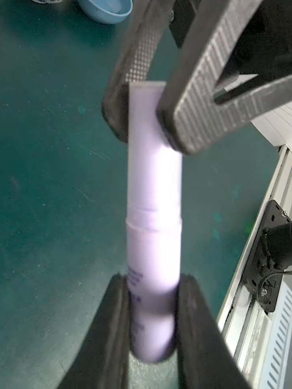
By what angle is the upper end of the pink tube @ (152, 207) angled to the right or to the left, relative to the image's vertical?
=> left by 3°
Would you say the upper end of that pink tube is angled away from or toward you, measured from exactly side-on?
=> toward
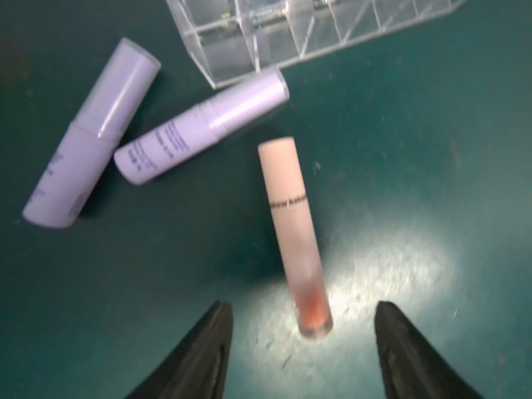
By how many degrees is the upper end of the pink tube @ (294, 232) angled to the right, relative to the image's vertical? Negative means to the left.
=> -13
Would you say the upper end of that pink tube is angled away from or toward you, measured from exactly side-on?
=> toward
